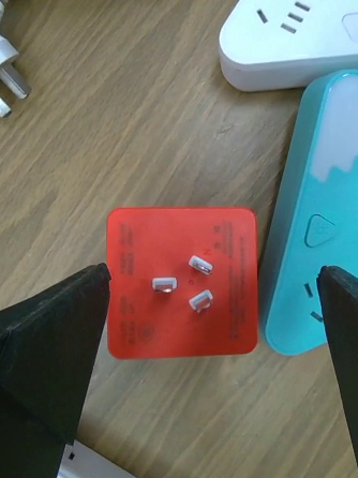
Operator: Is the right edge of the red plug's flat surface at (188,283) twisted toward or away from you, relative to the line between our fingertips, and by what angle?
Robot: 8 degrees away from me
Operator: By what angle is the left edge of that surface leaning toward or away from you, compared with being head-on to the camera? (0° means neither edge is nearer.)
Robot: 2 degrees toward me
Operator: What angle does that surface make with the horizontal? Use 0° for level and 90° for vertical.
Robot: 3 degrees
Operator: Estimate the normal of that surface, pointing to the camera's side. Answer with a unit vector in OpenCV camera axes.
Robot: x=0.01, y=0.03, z=-1.00
